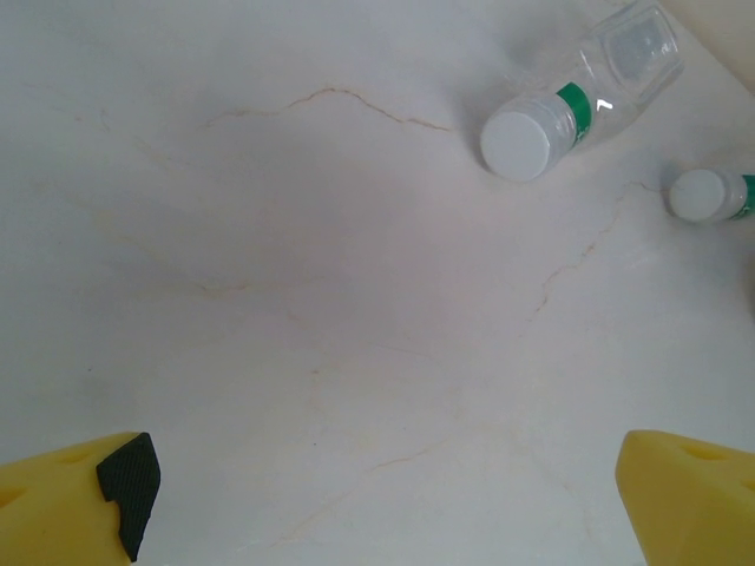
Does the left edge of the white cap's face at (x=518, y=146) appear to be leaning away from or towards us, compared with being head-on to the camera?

Away

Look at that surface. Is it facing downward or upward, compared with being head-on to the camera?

Down

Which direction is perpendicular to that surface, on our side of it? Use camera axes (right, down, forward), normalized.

(-0.59, 0.59, -0.56)

